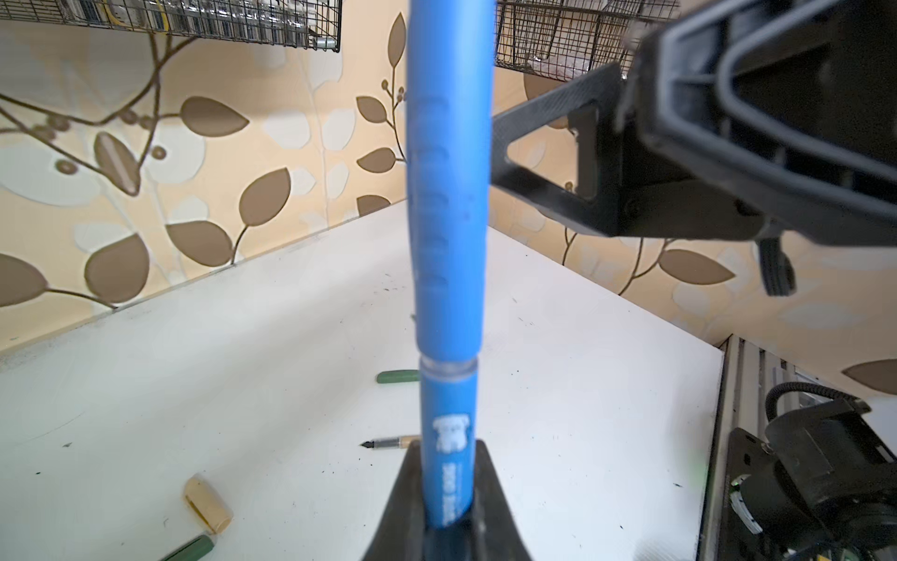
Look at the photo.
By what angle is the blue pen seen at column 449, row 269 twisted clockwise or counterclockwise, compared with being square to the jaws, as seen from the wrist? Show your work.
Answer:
Ends: upper column 451, row 0; lower column 448, row 527
Axis, lower to upper (right, down, forward): [0.00, -0.94, -0.33]
Fingers: [-0.01, -0.45, 0.89]
Result: 0°
